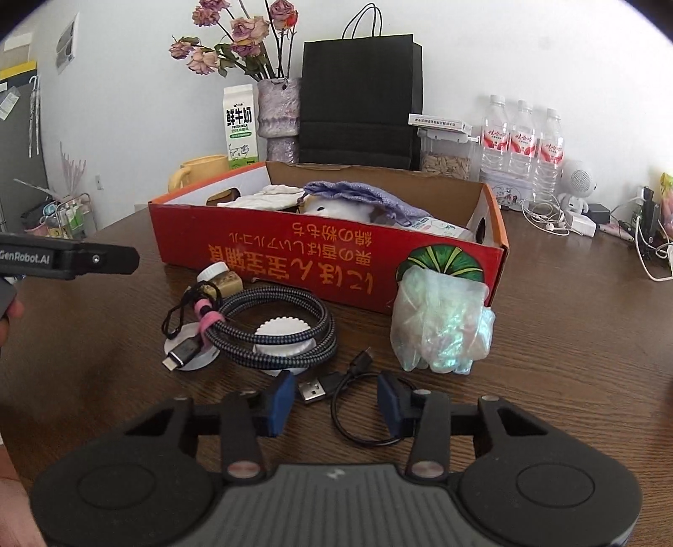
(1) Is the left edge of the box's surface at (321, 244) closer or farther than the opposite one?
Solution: farther
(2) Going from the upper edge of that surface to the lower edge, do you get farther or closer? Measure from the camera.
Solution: farther
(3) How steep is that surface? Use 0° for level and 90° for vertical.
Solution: 87 degrees
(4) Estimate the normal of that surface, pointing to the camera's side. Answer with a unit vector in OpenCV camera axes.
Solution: [-0.37, 0.49, -0.79]
